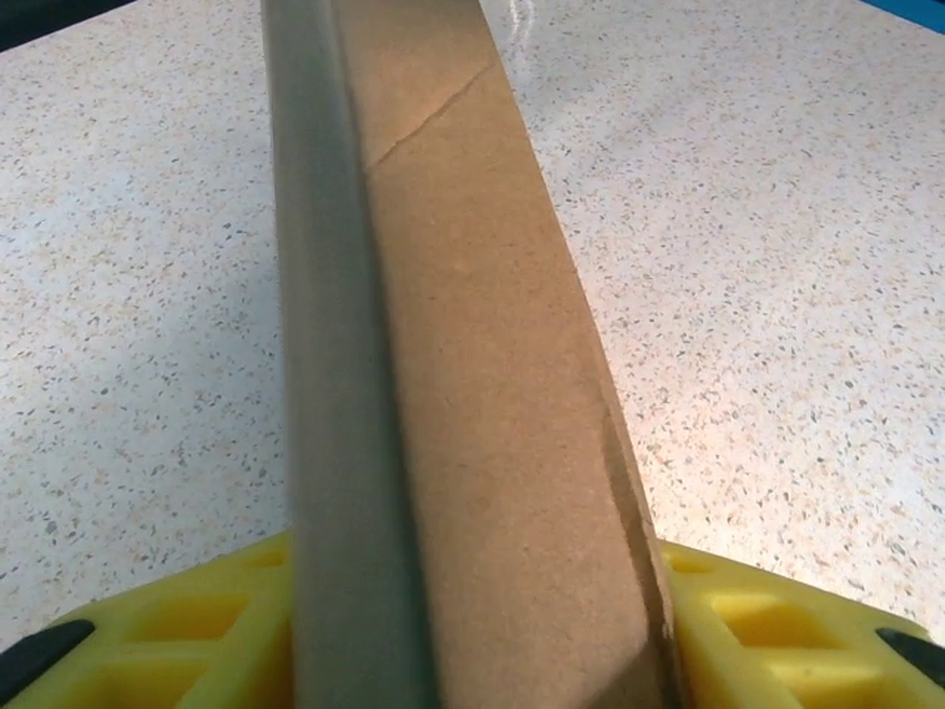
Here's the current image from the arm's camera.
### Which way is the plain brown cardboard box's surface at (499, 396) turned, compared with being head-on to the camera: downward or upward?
Up

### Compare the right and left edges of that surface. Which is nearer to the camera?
Left

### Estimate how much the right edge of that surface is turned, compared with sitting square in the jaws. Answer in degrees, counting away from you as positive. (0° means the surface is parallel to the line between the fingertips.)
17

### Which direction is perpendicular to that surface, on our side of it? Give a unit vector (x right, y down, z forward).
x=0.28, y=-0.43, z=-0.86

